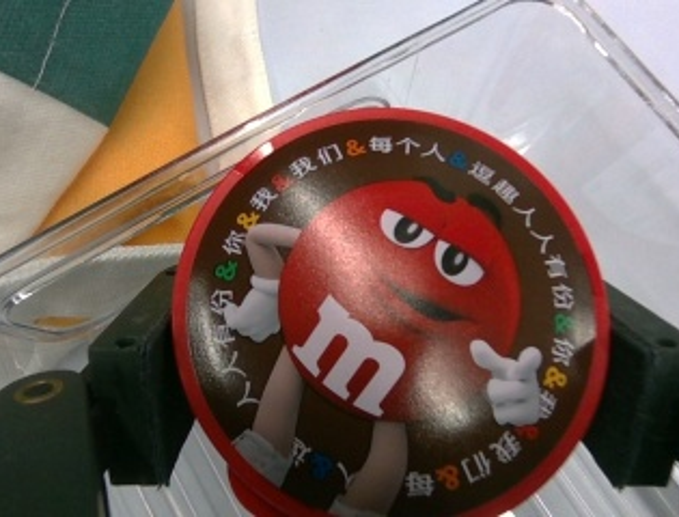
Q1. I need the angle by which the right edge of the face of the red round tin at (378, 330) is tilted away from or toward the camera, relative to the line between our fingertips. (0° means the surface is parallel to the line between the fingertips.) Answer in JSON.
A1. {"direction": "toward", "degrees": 1}

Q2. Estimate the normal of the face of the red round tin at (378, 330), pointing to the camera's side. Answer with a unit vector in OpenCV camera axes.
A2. x=0.01, y=-0.24, z=-0.97

